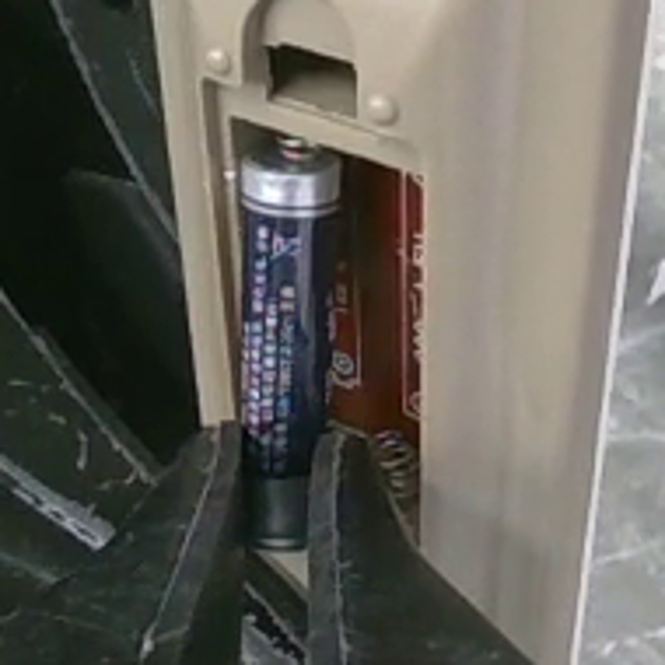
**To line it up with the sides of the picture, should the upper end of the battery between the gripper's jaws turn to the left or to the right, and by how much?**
Turn it to the left by 3 deg

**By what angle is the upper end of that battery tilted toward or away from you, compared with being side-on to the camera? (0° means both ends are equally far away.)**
Toward me by 27 deg

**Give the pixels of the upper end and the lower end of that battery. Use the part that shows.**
(295,138) and (273,548)

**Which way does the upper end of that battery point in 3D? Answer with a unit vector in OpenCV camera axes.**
x=0.06, y=-0.90, z=-0.44

